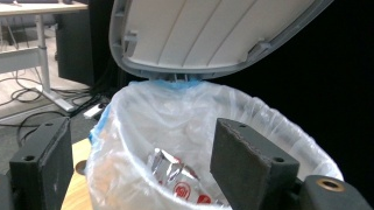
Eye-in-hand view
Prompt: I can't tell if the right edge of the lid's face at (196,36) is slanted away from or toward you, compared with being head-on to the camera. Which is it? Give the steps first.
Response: Normal (right, down, forward): (0.19, 0.89, -0.42)
Result: away from me

